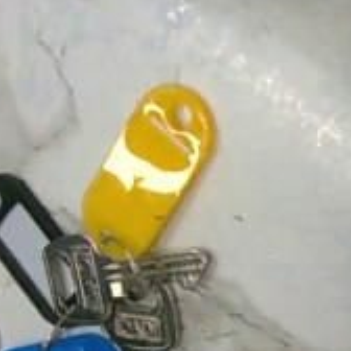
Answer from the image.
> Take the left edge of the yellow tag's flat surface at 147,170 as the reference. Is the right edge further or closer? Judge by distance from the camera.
Closer.
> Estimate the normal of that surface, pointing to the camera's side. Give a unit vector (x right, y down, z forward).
[-0.57, 0.05, -0.82]
